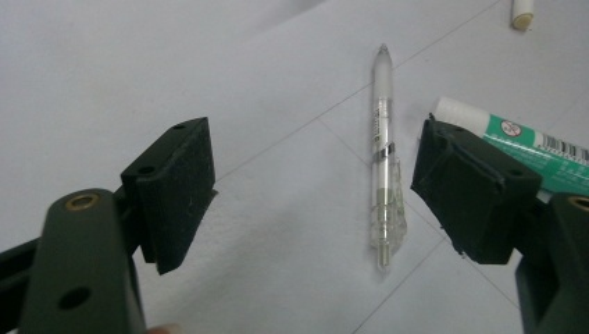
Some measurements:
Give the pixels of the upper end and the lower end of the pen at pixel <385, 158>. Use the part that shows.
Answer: <380, 45> and <390, 270>
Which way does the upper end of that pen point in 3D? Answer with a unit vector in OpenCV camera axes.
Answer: (0.12, -0.86, 0.50)
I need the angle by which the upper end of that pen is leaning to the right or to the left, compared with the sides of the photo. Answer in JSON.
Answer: {"direction": "left", "degrees": 2}
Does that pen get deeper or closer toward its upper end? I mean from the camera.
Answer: Deeper
